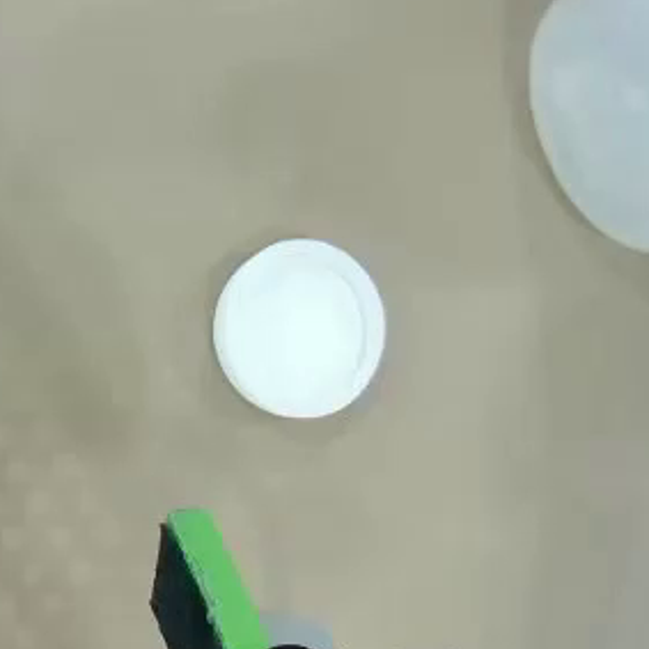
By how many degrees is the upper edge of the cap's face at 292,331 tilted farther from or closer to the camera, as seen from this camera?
farther by 5°

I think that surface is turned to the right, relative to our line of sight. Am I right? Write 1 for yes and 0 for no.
1

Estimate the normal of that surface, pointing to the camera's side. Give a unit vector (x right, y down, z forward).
x=0.38, y=-0.10, z=-0.92

